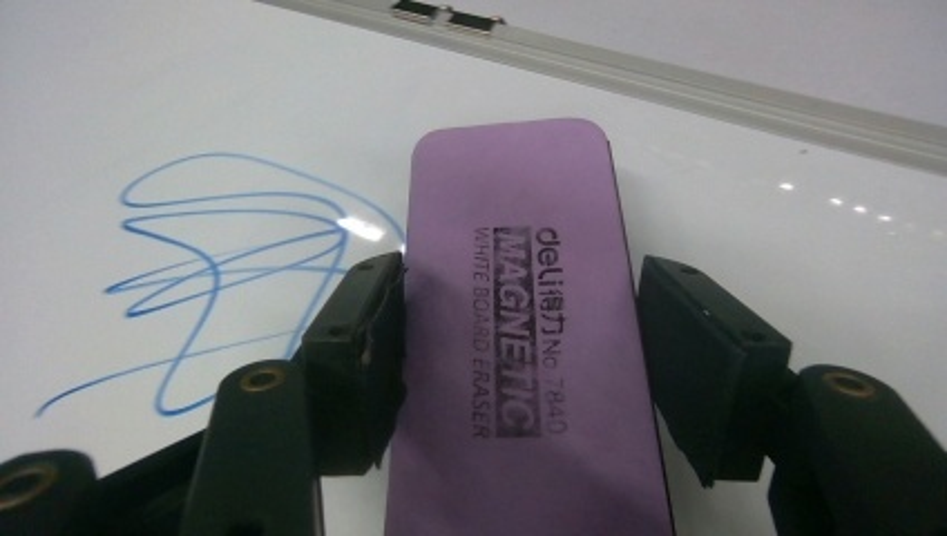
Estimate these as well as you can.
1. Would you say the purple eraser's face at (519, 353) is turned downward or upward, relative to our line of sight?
Upward.
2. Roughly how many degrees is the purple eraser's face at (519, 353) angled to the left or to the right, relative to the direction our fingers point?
7 degrees to the left.
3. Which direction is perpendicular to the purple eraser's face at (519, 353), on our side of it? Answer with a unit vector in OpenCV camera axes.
x=-0.08, y=-0.42, z=-0.91
